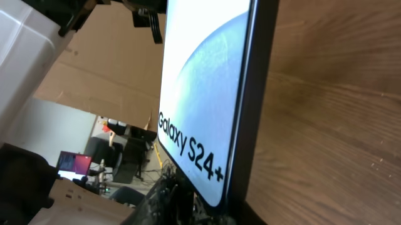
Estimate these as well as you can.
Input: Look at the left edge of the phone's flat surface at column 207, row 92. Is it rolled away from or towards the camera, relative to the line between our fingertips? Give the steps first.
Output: Normal (right, down, forward): [-0.89, -0.04, -0.46]
Line between the fingertips: [1.00, 0.01, 0.00]
Result: away
